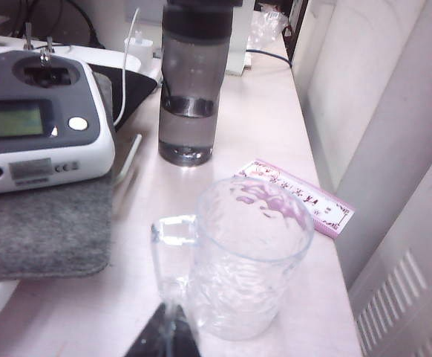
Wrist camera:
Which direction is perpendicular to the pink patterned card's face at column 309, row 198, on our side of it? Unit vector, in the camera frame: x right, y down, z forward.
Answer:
(0.15, -0.77, -0.62)
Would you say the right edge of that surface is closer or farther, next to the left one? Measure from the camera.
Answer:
farther
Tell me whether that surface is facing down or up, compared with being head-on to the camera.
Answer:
up
